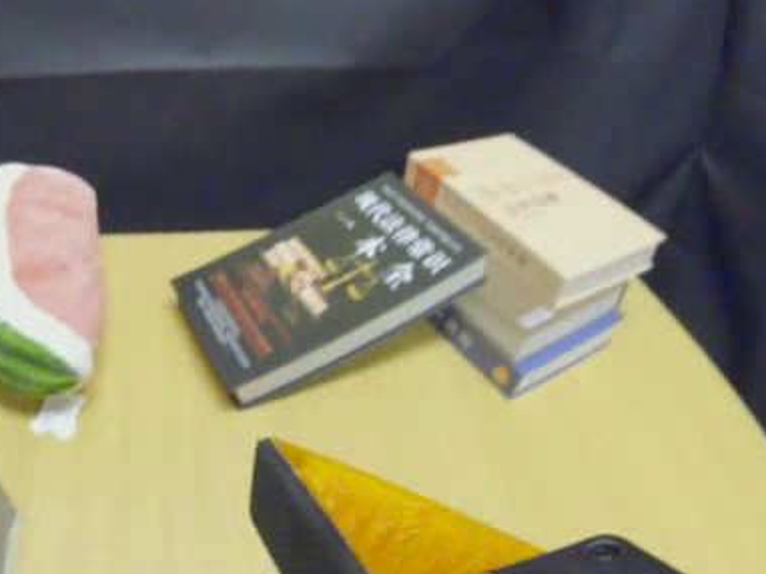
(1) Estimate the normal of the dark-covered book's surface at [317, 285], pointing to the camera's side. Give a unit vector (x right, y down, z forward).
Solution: [-0.11, -0.61, -0.79]
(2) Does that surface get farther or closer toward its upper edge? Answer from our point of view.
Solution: farther
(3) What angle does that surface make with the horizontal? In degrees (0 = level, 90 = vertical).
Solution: 23°
